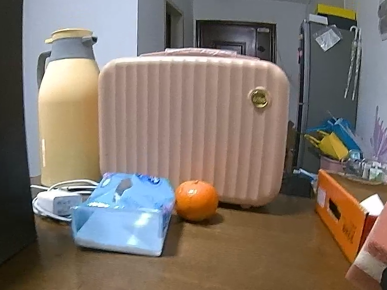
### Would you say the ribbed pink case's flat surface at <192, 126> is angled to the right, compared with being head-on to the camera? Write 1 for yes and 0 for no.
0

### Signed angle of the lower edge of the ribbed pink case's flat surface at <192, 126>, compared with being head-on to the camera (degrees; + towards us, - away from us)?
-4

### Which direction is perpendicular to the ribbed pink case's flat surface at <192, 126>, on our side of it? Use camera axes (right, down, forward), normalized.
(-0.16, 0.13, -0.98)

